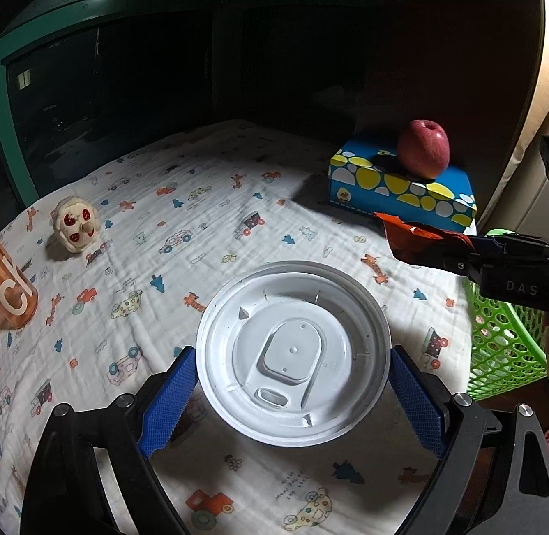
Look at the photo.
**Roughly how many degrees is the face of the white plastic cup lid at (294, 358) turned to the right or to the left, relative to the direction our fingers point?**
to the right by 1 deg

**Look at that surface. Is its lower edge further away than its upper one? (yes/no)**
no

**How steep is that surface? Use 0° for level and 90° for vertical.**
9 deg

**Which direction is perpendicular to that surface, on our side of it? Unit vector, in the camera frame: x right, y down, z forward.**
[-0.03, -0.54, -0.84]

